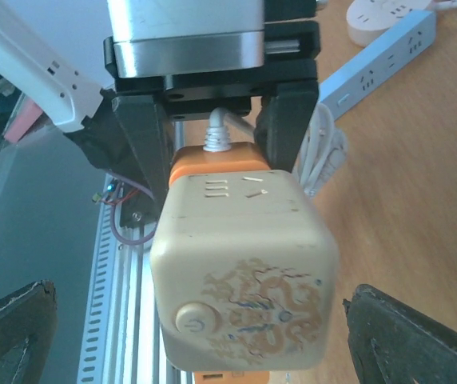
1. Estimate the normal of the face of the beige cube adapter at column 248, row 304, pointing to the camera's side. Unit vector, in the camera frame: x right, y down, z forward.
[0.06, 0.38, -0.92]
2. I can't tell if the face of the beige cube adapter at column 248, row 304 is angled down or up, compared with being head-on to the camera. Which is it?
Down
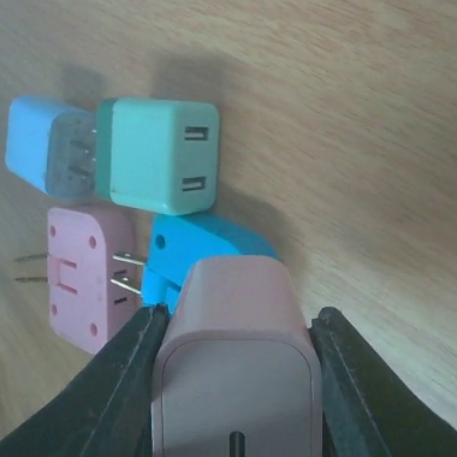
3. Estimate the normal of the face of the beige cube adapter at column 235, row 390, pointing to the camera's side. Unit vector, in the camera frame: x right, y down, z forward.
[-0.01, 0.11, -0.99]
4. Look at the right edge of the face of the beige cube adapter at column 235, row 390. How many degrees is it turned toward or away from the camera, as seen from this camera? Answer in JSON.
{"direction": "none", "degrees": 0}
